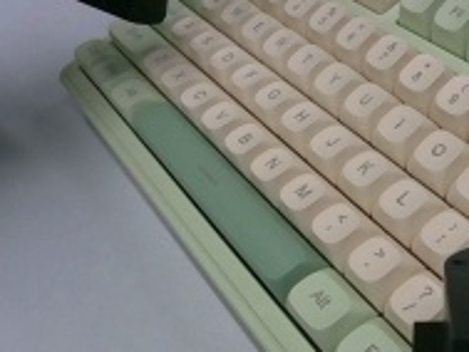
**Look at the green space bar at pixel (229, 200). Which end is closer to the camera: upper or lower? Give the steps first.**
Ends: upper (143, 104); lower (305, 284)
Axis, lower to upper (right, down, forward): x=-0.42, y=-0.47, z=0.78
Result: The lower end.

